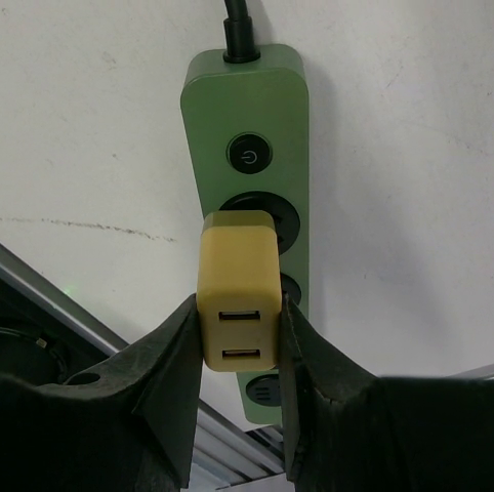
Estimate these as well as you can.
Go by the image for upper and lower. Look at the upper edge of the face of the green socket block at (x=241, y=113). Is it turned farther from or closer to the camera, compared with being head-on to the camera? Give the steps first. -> Normal (right, down, forward): (-0.03, 0.65, -0.76)
Result: Closer.
